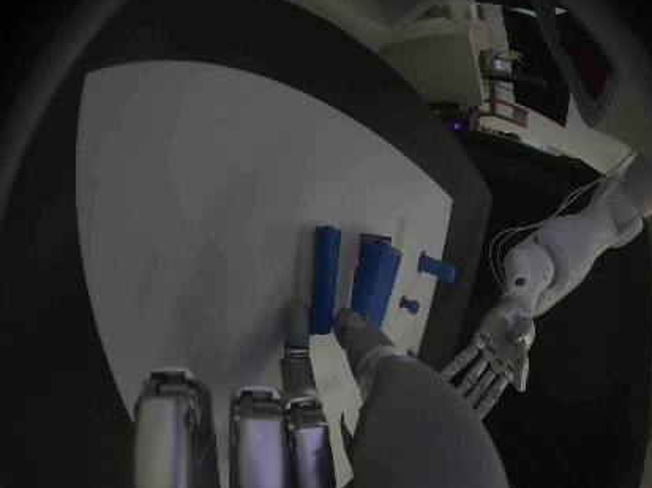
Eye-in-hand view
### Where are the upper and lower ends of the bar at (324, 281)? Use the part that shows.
(329, 226) and (319, 334)

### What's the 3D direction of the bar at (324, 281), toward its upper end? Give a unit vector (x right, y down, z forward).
[0.12, -0.99, -0.08]

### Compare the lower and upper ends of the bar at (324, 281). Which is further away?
Lower.

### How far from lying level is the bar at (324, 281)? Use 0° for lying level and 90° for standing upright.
1 degree.

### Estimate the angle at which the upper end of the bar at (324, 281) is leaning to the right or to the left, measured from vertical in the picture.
6 degrees right.

